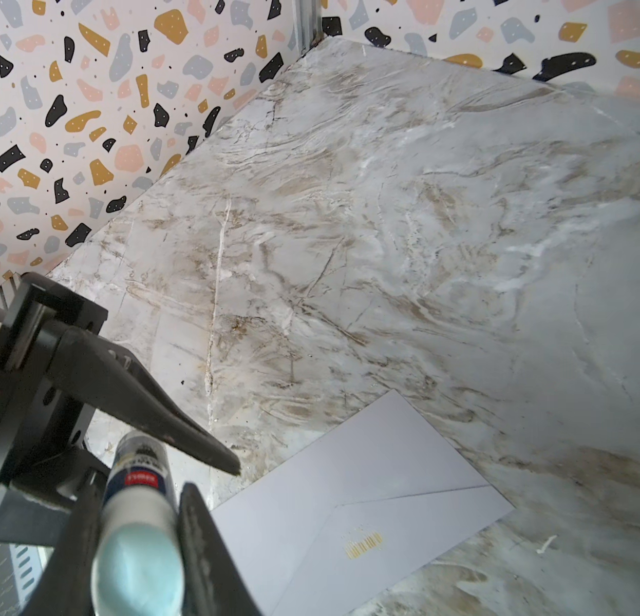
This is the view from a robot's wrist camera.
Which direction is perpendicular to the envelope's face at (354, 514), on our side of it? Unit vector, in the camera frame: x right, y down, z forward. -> x=-0.02, y=-0.48, z=-0.88
